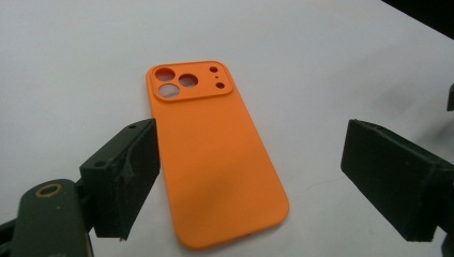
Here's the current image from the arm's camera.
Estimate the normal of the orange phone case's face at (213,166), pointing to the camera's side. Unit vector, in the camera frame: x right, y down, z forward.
(0.15, -0.56, -0.81)

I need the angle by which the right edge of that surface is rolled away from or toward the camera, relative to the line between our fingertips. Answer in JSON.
{"direction": "away", "degrees": 9}

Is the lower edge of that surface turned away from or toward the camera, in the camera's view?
Toward

